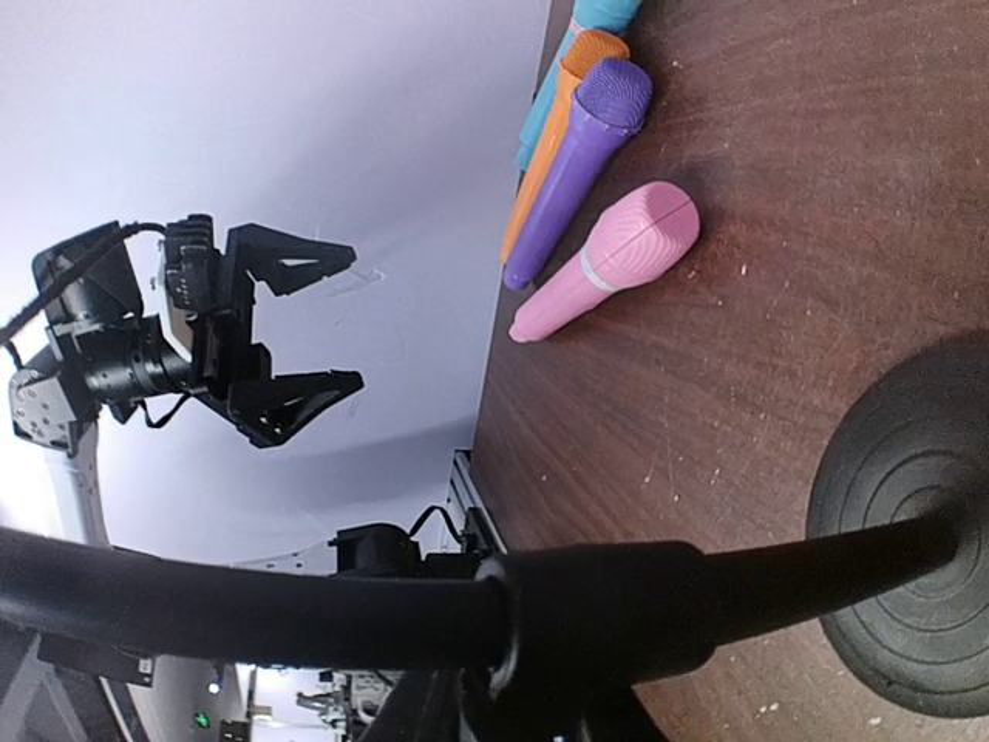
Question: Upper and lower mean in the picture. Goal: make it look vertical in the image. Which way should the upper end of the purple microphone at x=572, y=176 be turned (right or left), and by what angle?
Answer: Turn it left by 29°

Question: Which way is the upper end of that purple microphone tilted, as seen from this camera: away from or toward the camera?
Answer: Toward

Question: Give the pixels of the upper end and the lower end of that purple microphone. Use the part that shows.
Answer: x=633, y=63 and x=511, y=288

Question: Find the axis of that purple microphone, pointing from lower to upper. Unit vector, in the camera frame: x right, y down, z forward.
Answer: x=0.25, y=-0.38, z=-0.89

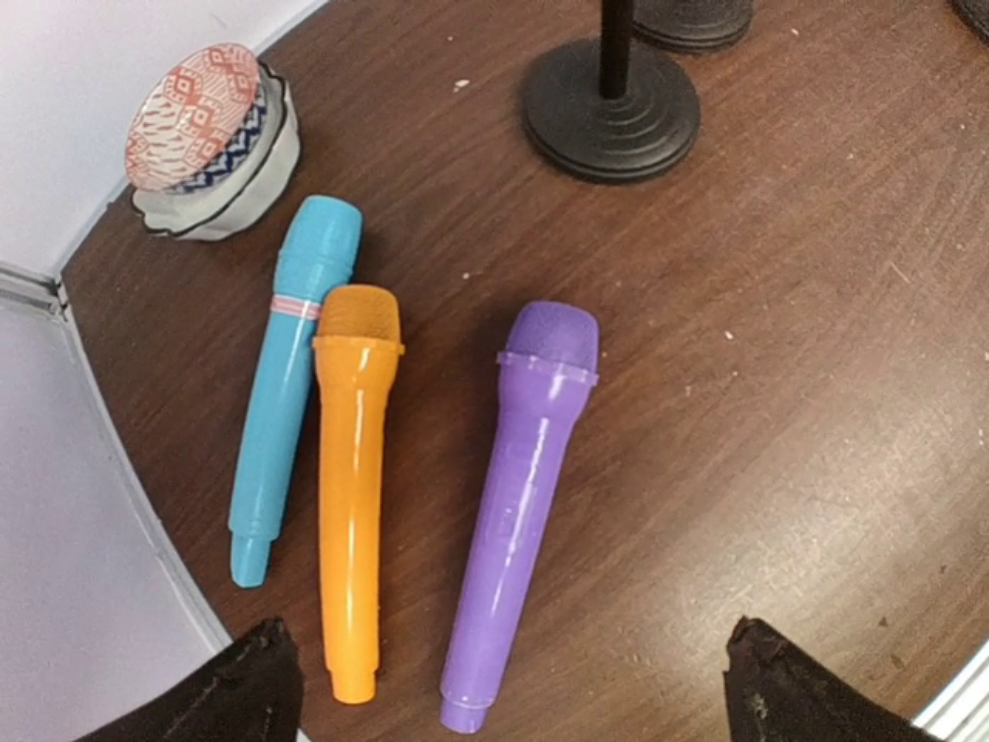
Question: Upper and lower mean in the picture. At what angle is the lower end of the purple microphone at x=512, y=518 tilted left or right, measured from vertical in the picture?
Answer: Left by 14°

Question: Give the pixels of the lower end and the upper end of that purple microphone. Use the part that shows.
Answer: x=457, y=731 and x=563, y=304

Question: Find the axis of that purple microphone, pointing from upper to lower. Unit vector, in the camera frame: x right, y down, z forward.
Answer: x=-0.23, y=0.97, z=0.00

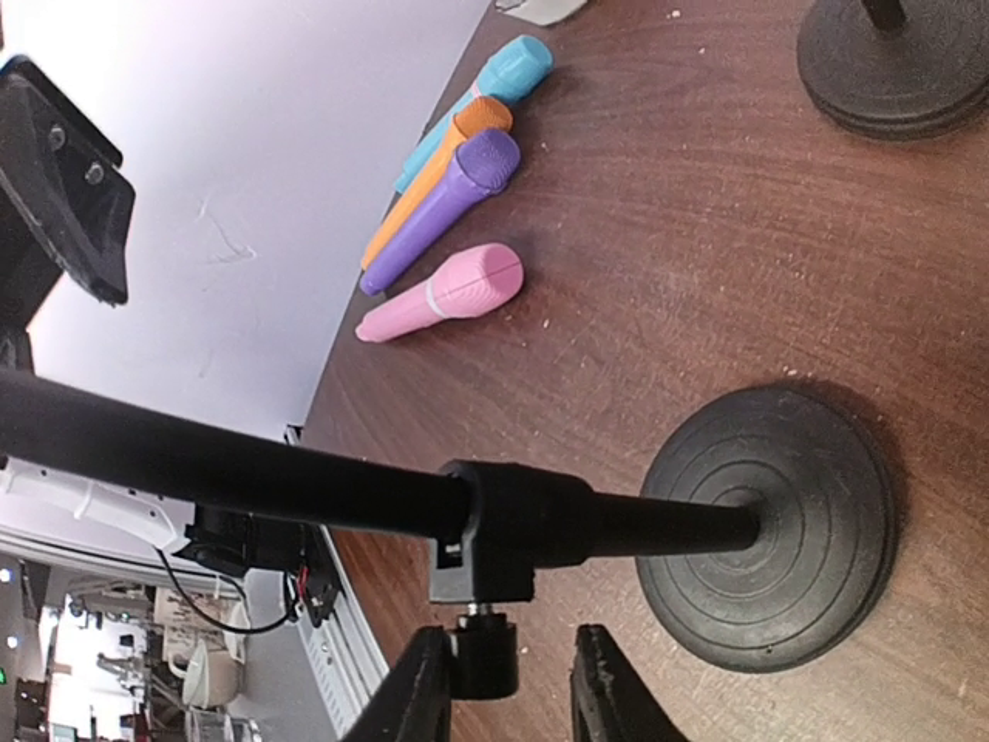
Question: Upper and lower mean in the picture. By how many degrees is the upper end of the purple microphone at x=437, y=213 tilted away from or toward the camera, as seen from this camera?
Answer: Toward by 46°

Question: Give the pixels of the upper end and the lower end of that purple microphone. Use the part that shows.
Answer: x=511, y=137 and x=366, y=293

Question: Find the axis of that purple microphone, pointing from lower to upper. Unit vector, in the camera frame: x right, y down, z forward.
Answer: x=0.57, y=-0.32, z=-0.76

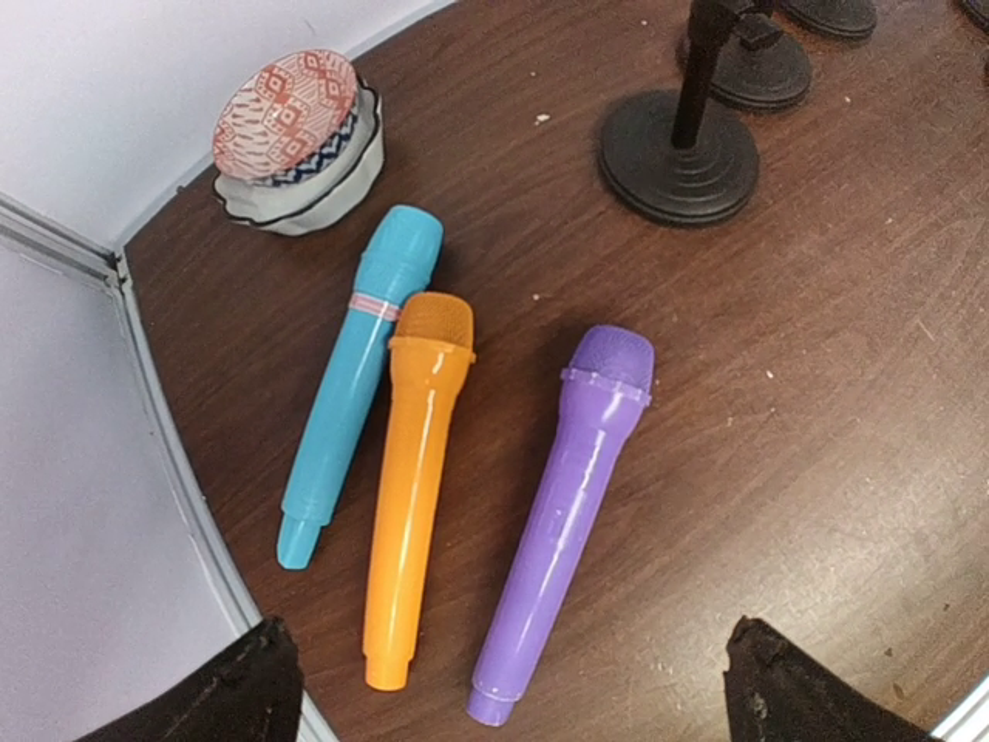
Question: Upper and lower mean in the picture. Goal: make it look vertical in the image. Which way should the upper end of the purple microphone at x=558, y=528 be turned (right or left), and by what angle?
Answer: Turn it left by 20°

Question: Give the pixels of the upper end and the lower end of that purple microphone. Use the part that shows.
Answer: x=624, y=330 and x=482, y=723

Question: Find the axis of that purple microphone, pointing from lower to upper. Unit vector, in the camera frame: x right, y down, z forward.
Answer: x=0.32, y=-0.95, z=0.05

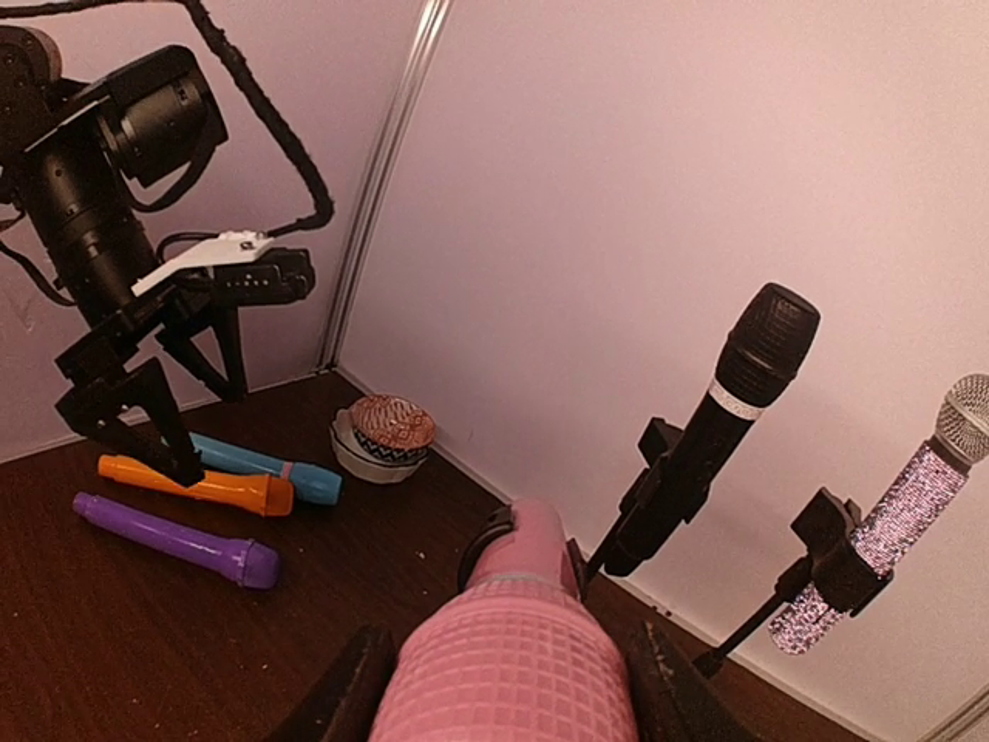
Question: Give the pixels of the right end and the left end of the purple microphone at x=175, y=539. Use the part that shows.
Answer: x=278, y=572 and x=74, y=500

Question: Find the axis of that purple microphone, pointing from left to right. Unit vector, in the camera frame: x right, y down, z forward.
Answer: x=0.96, y=0.23, z=0.14

